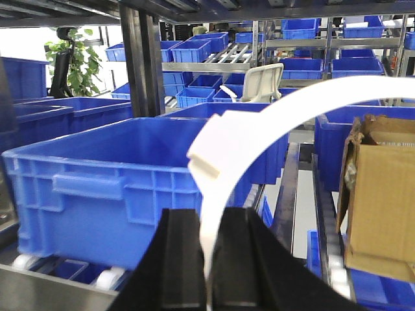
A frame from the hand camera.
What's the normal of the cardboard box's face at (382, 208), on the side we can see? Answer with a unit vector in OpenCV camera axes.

[-0.38, 0.22, -0.90]

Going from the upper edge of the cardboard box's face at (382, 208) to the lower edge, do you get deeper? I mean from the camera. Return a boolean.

True

